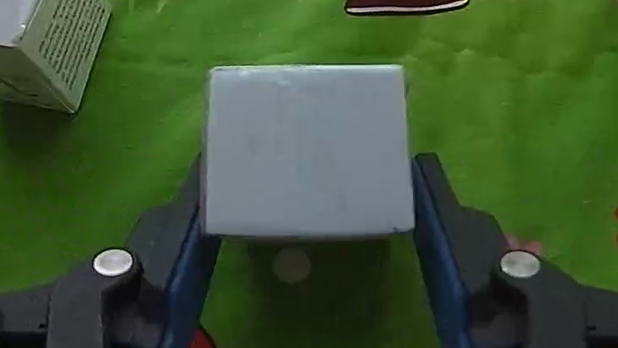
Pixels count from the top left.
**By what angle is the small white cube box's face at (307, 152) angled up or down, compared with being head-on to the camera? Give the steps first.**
Normal (right, down, forward): x=-0.02, y=-0.19, z=-0.98
Result: Up by 13°

